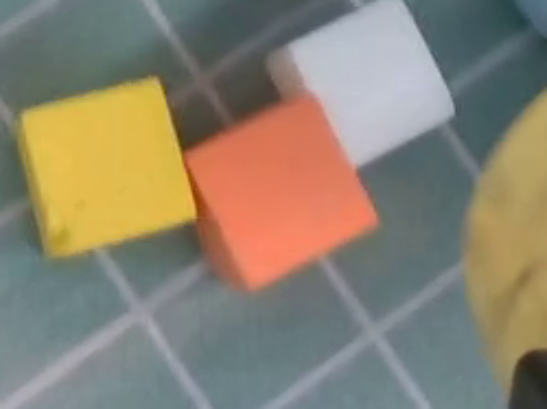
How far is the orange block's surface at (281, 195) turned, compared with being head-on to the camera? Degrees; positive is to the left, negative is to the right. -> -13
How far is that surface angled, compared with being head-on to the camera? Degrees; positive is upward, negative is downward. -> 2
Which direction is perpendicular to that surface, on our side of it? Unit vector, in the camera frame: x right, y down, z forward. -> x=0.22, y=-0.02, z=-0.98
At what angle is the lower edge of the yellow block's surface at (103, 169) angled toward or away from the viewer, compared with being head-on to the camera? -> toward the viewer by 4°
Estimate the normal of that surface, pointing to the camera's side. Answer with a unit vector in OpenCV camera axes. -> x=0.17, y=-0.05, z=-0.98
